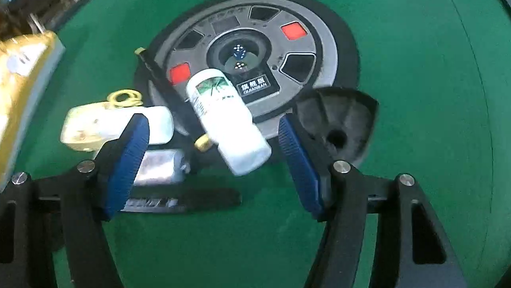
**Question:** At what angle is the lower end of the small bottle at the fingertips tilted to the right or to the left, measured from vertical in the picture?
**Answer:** 29 deg to the right.

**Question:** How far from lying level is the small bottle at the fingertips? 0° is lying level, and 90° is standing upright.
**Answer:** 8 deg.

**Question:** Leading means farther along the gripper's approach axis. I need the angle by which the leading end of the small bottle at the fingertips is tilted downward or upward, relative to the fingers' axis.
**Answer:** 32 deg upward.

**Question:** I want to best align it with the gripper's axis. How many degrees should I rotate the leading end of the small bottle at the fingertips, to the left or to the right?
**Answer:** Turn it 28 deg to the right.

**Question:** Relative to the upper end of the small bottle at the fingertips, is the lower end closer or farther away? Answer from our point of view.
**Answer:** Closer.

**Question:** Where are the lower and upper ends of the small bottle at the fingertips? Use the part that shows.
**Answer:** <253, 170> and <199, 72>

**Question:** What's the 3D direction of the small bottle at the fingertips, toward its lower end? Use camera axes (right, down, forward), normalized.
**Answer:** [0.49, 0.82, -0.29]

